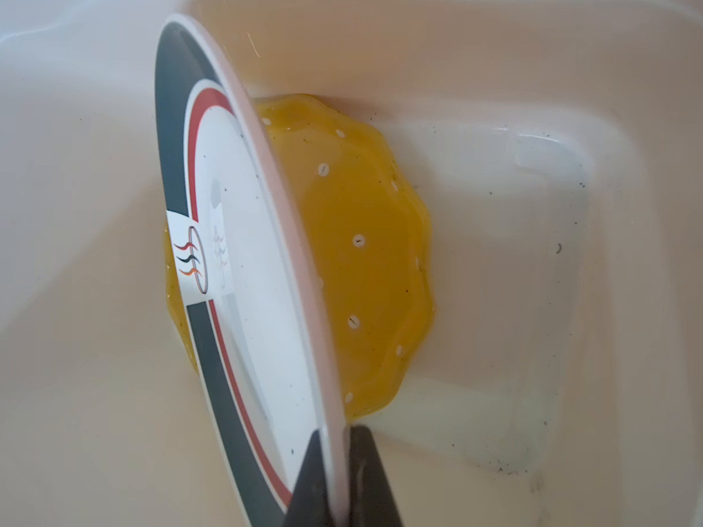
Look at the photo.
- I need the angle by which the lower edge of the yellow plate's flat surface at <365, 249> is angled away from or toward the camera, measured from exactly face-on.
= 6° away from the camera
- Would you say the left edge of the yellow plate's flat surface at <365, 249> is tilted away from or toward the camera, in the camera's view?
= away from the camera
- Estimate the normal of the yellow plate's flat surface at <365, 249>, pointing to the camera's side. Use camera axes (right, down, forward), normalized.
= [-0.30, 0.14, -0.94]
